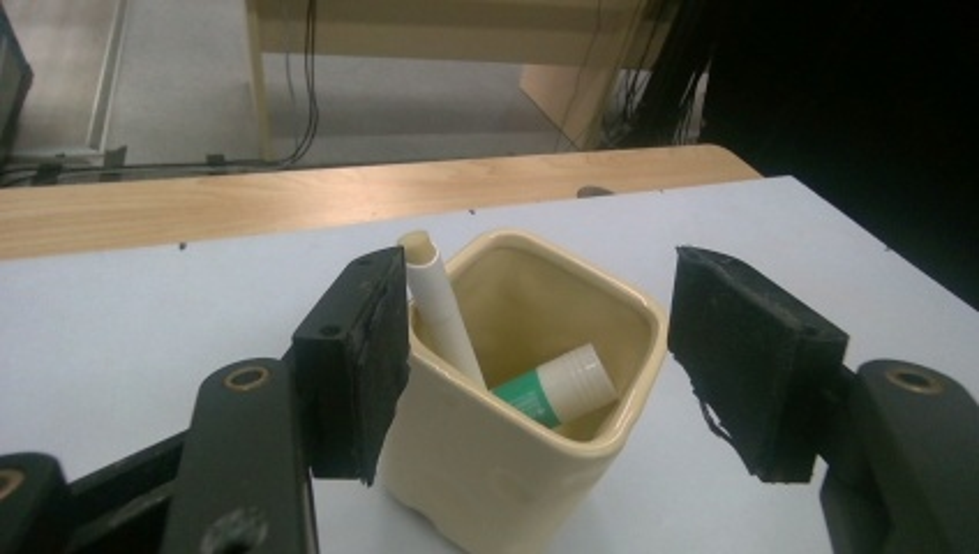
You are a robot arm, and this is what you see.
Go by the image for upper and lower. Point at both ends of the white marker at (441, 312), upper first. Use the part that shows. (409, 234) and (474, 390)
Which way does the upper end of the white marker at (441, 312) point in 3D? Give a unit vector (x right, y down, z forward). x=-0.29, y=-0.84, z=-0.46
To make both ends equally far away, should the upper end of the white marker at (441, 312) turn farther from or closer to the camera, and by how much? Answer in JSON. {"turn": "farther", "degrees": 30}
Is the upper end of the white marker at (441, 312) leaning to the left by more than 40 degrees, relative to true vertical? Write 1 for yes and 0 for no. 0
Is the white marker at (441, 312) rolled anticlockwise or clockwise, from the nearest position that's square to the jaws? Anticlockwise
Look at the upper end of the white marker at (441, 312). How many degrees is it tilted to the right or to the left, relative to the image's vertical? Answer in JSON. {"direction": "left", "degrees": 23}
